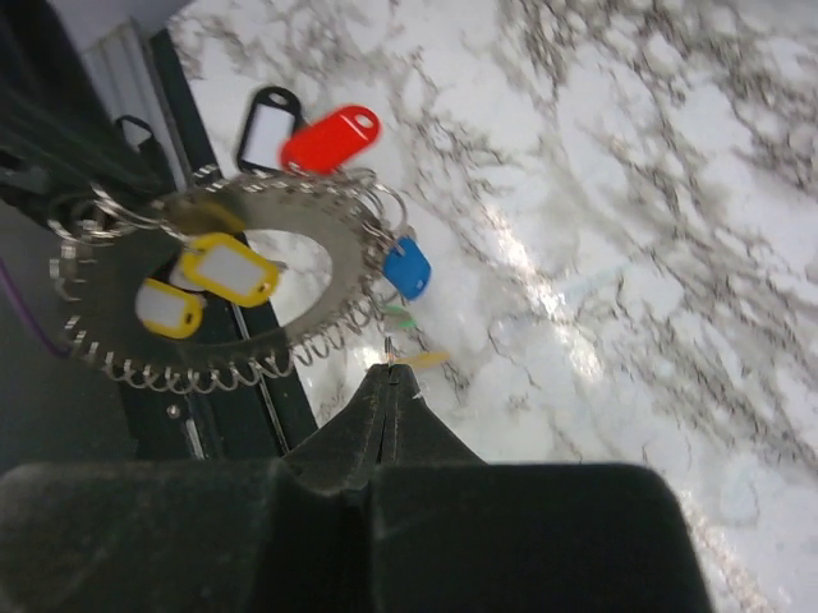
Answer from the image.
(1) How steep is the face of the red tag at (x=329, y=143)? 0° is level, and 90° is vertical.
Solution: 32 degrees
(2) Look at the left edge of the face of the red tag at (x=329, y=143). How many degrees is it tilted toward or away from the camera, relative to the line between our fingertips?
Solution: Toward the camera by 15 degrees
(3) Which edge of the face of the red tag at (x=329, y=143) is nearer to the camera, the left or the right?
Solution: The left edge
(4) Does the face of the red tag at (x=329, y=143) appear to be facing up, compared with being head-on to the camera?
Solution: Yep
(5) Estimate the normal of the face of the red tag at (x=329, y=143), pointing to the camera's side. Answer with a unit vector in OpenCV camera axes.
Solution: [0.26, -0.33, -0.91]
